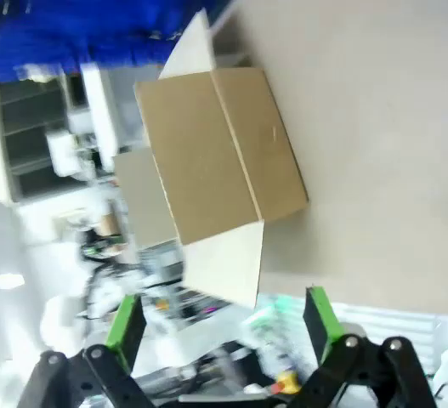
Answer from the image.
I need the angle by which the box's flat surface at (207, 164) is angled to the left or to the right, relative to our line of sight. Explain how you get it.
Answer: Normal (right, down, forward): (0.26, -0.07, -0.96)
Result: 12° right
